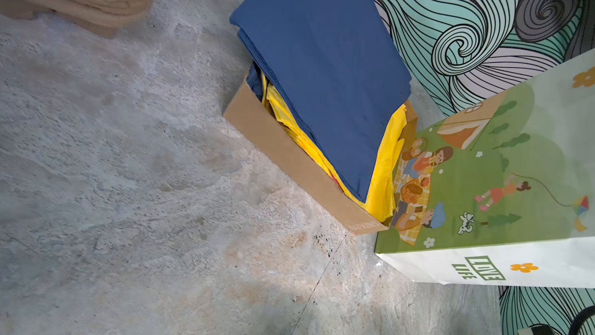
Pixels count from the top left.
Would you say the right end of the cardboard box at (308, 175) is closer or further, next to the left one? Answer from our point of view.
Further.
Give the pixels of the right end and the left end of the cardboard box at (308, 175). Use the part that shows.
(376, 240) and (228, 99)
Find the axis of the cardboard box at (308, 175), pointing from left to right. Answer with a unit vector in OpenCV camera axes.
(0.73, 0.64, 0.25)
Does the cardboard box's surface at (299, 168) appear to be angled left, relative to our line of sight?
Yes.
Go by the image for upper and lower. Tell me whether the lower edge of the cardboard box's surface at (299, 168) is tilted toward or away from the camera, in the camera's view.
Away.
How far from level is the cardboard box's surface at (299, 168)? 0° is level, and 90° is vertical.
83 degrees.
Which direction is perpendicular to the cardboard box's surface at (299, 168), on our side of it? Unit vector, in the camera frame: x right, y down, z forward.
(-0.48, 0.73, -0.48)
